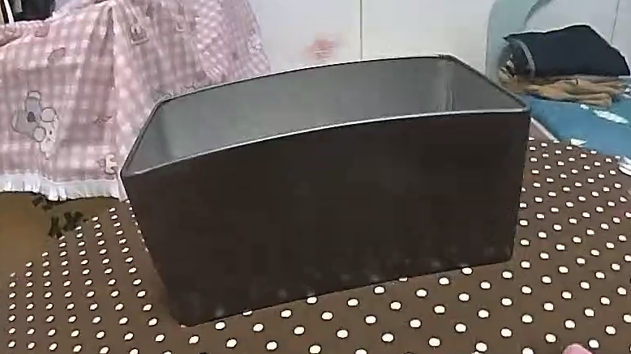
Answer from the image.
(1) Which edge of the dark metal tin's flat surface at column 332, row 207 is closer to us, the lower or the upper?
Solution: Upper.
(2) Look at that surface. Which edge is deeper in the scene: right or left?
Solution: Right.
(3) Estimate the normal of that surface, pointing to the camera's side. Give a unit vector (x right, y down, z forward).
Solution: x=0.13, y=0.43, z=-0.89
